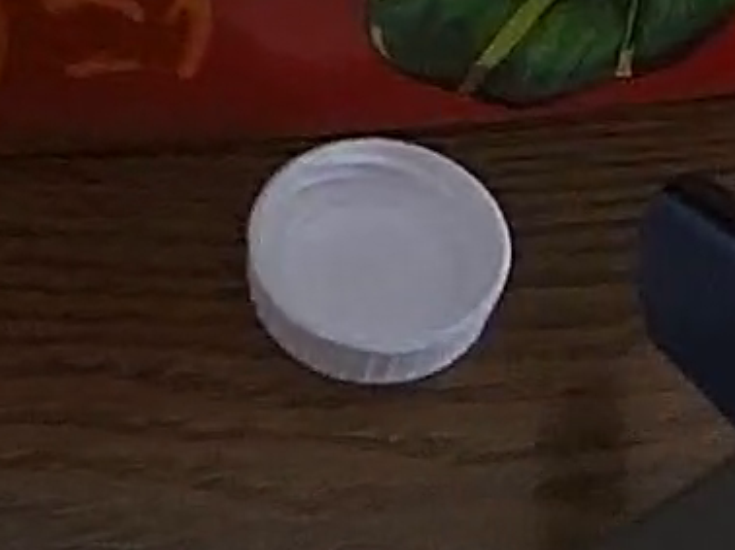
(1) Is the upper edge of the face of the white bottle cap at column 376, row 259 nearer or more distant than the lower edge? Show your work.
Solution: Normal (right, down, forward): [0.17, -0.53, -0.83]
Result: more distant
